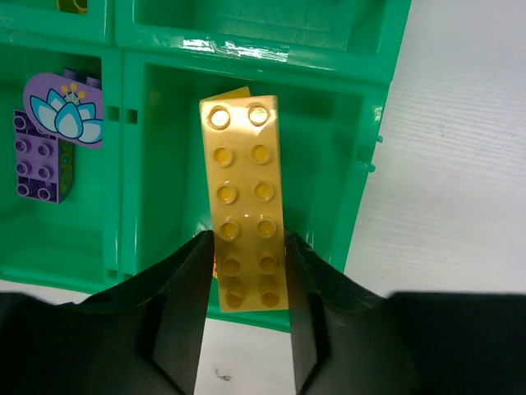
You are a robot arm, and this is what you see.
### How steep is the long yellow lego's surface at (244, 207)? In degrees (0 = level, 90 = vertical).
9°

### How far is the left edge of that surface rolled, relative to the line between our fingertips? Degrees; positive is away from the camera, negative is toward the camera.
2

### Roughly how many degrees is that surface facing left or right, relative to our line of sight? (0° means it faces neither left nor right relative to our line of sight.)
5° left

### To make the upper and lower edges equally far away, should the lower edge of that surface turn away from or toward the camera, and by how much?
Turn it 10° toward the camera

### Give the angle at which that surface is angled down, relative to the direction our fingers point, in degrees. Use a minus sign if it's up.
-41

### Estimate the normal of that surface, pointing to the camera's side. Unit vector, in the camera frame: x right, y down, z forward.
[-0.03, 0.14, -0.99]

